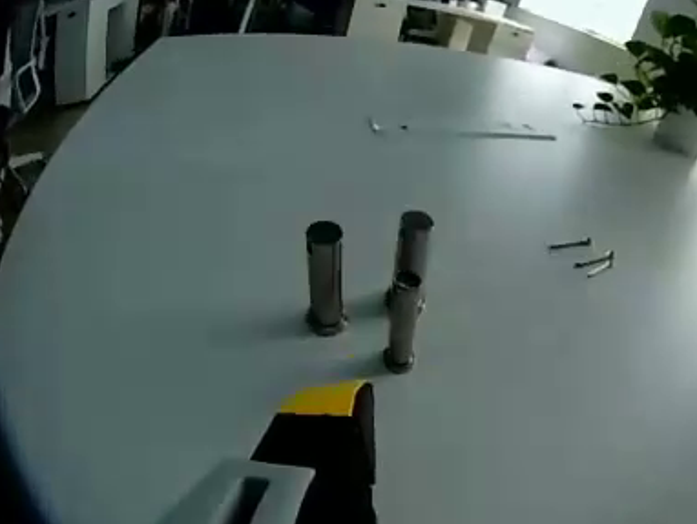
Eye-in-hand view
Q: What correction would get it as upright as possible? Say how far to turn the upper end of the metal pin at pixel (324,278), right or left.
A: Turn it 1 deg left
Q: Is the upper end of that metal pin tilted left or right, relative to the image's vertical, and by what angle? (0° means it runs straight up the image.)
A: 1 deg left
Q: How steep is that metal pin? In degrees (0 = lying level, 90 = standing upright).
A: 88 deg
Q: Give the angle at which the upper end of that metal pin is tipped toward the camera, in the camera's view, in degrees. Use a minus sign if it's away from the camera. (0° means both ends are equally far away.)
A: 44
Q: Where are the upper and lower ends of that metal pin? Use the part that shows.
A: (324,221) and (327,335)
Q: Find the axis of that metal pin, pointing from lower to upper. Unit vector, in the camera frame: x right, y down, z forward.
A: x=0.04, y=-0.76, z=-0.64
